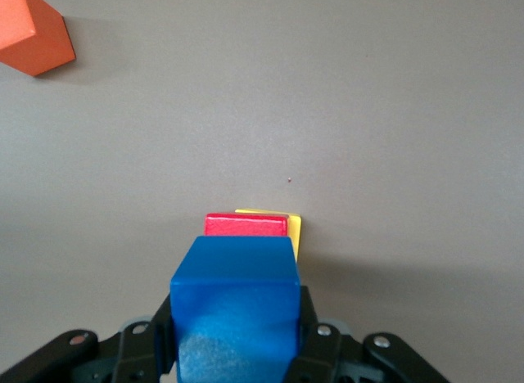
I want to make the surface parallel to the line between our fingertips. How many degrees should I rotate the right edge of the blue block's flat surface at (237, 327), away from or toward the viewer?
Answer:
0 degrees
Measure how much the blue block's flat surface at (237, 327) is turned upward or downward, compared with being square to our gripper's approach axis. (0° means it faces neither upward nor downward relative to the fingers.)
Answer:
Upward by 1 degree
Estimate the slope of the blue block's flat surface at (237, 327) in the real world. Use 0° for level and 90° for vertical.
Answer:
9 degrees
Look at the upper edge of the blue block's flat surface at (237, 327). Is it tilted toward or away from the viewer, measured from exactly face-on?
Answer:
Toward the viewer
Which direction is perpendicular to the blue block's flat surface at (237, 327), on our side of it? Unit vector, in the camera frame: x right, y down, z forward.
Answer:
x=0.00, y=0.10, z=-0.99
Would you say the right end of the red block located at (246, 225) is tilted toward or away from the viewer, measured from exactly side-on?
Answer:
Toward the viewer
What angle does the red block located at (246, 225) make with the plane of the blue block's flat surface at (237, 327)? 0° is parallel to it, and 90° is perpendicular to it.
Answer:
6 degrees
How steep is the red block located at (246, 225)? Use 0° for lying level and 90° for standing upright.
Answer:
0 degrees
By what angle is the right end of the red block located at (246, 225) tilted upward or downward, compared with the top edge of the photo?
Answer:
Downward by 1 degree
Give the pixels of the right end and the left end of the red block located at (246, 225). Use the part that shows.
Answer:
(287, 226) and (204, 224)
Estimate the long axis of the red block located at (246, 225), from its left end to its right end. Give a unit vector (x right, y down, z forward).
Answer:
x=0.99, y=0.01, z=-0.10
